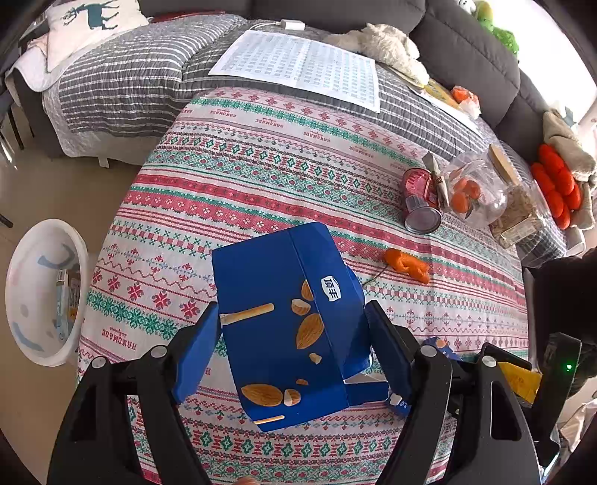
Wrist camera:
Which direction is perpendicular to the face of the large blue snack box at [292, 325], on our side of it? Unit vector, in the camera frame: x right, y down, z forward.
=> (-0.01, -0.57, -0.82)
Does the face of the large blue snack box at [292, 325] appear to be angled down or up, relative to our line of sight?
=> Up.
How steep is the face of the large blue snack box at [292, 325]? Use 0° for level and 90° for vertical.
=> 17°.
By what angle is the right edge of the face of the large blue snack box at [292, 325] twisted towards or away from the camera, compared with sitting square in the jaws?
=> Towards the camera by 2°.
